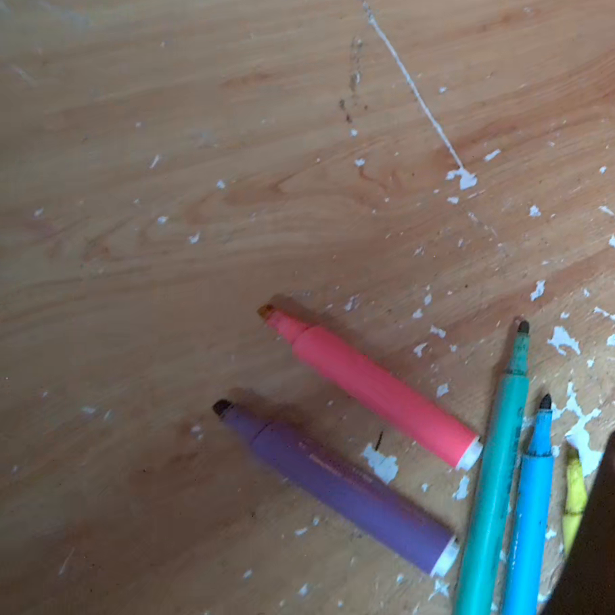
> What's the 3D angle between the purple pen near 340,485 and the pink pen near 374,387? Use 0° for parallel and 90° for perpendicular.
2°.
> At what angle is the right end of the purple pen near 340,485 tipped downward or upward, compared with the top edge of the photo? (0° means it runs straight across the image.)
33° down.
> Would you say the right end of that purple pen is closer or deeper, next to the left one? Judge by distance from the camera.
Closer.
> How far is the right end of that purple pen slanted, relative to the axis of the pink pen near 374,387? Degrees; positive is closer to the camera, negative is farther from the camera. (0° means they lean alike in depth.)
0
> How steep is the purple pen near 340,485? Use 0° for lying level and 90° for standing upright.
0°.
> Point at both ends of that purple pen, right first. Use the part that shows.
454,560 and 215,404
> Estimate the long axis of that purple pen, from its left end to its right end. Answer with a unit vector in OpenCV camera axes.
x=0.71, y=0.57, z=-0.42
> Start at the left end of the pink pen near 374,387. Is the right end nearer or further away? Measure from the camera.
Nearer.
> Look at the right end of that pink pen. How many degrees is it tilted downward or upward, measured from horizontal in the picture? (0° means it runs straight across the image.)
36° down.
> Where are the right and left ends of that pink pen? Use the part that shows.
476,460 and 261,306
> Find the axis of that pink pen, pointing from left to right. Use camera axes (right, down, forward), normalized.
x=0.69, y=0.59, z=-0.42
